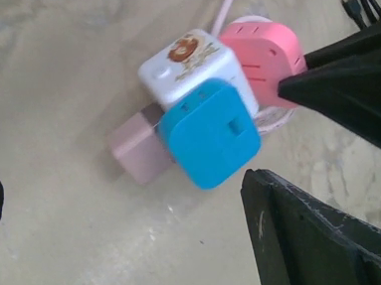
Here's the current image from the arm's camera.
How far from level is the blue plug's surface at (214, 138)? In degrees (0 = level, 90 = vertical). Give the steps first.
Normal (right, down, forward): x=0.43, y=0.44, z=-0.79
Up: x=0.50, y=-0.08, z=-0.86
Result: 30°.

